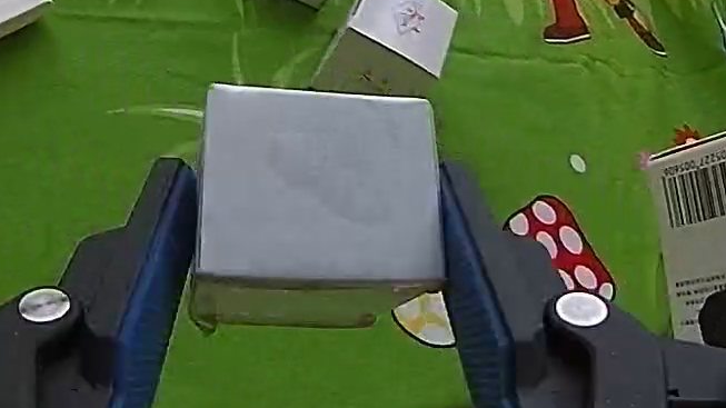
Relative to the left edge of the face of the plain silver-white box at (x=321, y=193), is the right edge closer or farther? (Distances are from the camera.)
farther
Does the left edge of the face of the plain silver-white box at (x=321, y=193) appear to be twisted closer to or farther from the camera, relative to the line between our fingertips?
closer
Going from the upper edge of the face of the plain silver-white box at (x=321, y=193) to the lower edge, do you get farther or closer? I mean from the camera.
closer
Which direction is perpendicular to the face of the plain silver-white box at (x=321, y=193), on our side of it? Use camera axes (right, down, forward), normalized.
(0.25, -0.22, -0.94)
